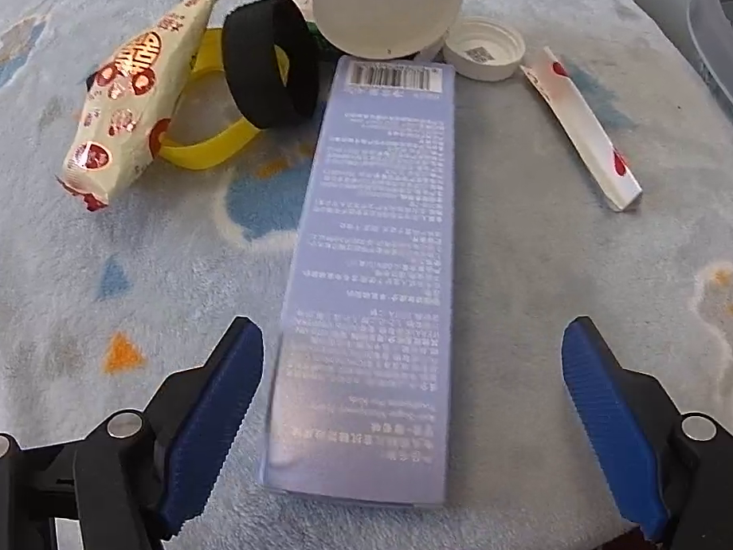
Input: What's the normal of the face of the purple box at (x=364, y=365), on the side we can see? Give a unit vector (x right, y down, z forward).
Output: [-0.04, -0.35, -0.94]
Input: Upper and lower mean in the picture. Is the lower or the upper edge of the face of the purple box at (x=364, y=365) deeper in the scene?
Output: Upper
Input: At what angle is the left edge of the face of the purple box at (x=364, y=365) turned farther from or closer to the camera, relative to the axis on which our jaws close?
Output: 2 degrees closer
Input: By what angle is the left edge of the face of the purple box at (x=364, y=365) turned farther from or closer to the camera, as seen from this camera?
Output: 3 degrees farther
